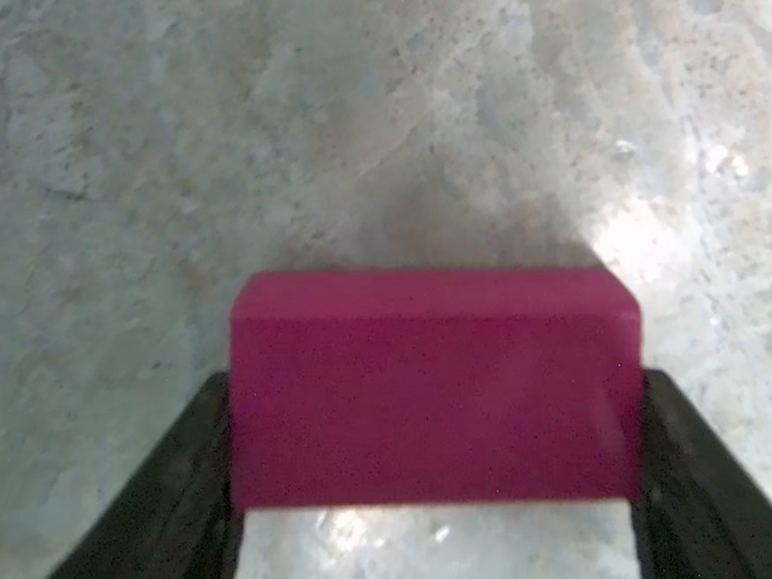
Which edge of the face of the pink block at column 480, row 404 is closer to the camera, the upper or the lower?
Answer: upper
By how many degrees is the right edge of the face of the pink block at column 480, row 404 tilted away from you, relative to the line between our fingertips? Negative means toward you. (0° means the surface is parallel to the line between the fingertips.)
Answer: 4
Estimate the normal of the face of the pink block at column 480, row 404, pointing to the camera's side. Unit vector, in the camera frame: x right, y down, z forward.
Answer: x=-0.01, y=0.32, z=-0.95
